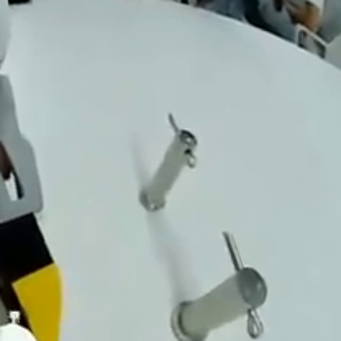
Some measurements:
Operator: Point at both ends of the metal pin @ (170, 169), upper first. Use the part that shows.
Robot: (194, 130) and (146, 208)
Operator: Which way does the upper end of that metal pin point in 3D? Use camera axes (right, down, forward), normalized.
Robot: (0.40, -0.62, -0.67)
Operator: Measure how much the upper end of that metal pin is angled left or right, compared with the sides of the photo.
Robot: 31° right.
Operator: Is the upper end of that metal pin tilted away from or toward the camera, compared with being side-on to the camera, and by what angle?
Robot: 43° toward.
